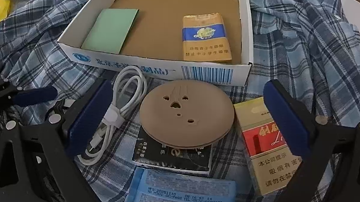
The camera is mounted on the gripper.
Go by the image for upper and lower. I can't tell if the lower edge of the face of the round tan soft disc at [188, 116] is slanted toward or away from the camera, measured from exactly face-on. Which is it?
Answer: Toward
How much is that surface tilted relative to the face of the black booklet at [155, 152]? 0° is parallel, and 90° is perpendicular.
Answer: 17 degrees
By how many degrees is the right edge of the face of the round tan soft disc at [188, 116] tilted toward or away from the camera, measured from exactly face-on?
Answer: Toward by 2 degrees
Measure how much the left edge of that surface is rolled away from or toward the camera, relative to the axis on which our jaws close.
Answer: Away by 2 degrees
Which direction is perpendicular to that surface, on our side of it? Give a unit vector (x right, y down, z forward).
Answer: x=-0.05, y=-0.67, z=-0.74
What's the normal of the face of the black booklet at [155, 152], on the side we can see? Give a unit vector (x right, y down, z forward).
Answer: x=-0.16, y=-0.44, z=-0.89
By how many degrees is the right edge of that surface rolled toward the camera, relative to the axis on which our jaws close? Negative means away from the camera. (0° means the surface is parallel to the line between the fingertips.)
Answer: 8
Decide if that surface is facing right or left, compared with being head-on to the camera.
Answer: Left
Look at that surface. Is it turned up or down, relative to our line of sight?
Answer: Up
